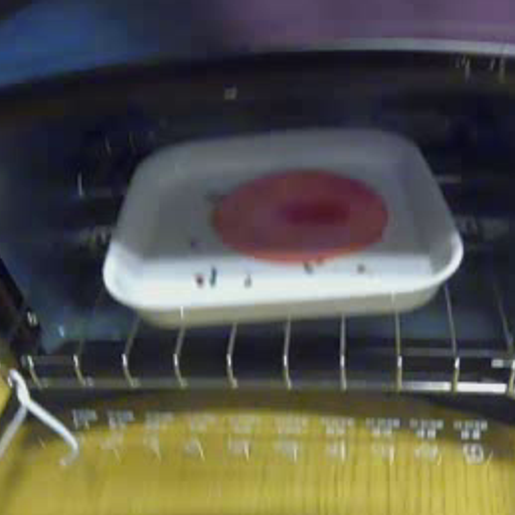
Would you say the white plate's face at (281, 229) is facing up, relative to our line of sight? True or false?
true
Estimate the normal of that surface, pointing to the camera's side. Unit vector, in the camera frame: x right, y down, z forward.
[-0.14, -0.77, -0.63]
